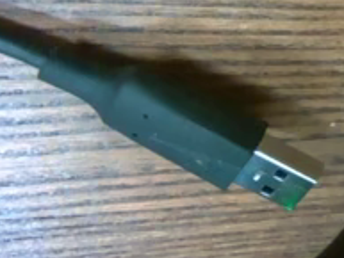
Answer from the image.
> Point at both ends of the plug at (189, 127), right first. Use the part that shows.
(311, 190) and (50, 54)
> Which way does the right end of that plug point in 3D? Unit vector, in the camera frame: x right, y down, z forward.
[0.85, 0.52, 0.03]
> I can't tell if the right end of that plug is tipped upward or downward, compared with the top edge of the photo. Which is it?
Downward
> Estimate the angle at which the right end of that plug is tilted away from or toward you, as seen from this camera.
3° away from me
